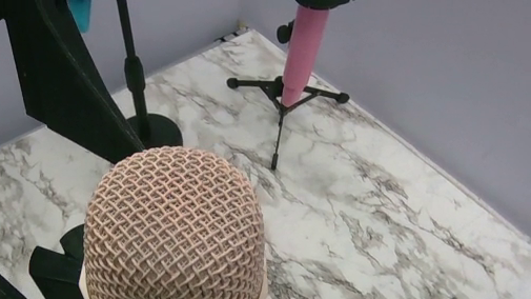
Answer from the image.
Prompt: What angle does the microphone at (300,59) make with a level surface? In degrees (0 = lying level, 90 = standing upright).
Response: 86°

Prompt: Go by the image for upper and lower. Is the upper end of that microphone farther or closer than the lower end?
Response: Closer

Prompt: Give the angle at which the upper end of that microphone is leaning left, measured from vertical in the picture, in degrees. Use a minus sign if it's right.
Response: -15

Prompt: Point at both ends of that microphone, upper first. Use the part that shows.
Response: (315,7) and (287,107)

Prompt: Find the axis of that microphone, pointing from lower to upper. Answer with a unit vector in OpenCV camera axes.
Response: [0.15, -0.65, -0.75]

